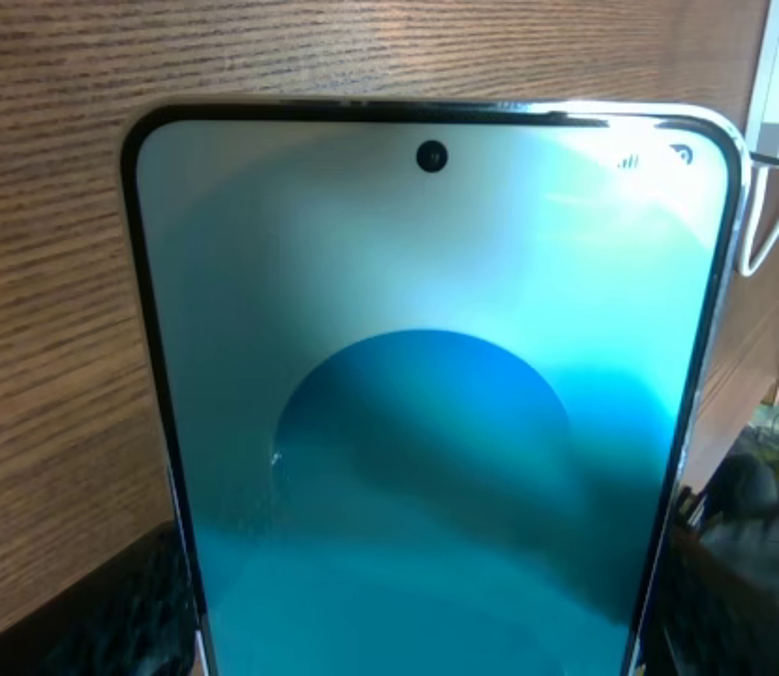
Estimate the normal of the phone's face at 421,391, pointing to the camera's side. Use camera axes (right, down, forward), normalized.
(-0.06, 0.36, -0.93)

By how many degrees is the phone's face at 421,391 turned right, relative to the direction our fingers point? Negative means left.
0

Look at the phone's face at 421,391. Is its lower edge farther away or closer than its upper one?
farther away

